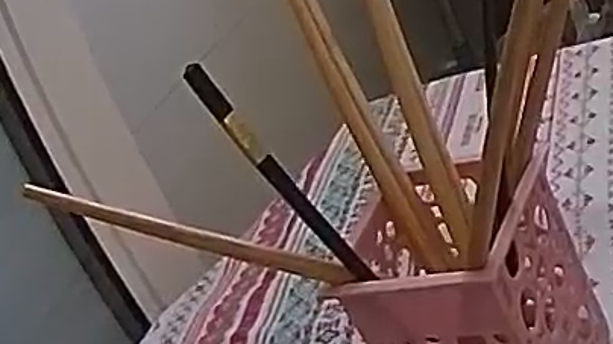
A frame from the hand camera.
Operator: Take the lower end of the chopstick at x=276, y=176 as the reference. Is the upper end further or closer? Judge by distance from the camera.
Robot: closer
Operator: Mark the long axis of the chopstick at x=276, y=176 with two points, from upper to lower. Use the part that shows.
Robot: x=187, y=67 and x=371, y=281
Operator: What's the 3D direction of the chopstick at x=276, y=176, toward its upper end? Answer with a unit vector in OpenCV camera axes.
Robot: [-0.67, -0.71, -0.22]
